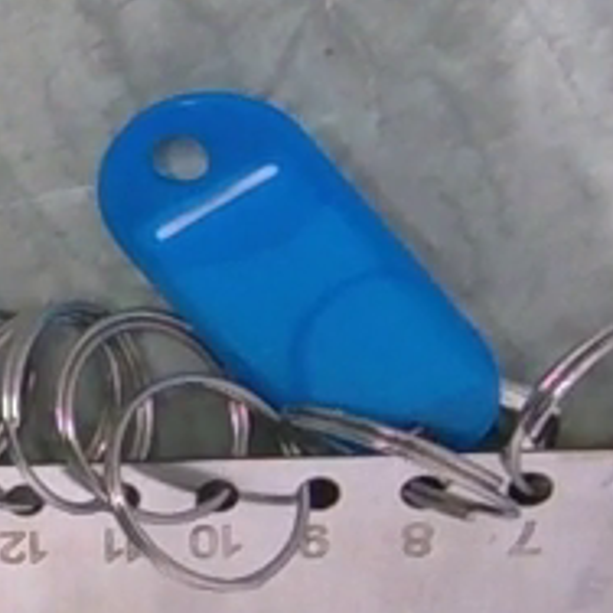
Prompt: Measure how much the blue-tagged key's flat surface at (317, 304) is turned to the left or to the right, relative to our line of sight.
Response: Right by 9°

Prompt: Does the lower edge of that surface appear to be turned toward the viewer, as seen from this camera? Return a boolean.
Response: False

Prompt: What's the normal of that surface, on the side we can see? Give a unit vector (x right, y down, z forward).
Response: (0.14, 0.40, -0.91)

